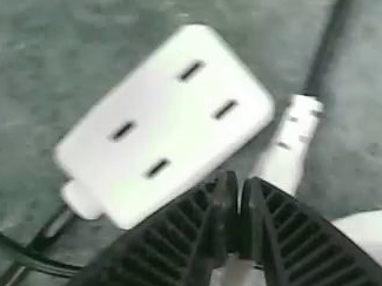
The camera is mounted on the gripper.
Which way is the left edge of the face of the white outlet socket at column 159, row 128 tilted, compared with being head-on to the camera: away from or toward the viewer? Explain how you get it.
Normal (right, down, forward): [-0.20, 0.09, -0.98]
Result: Away.
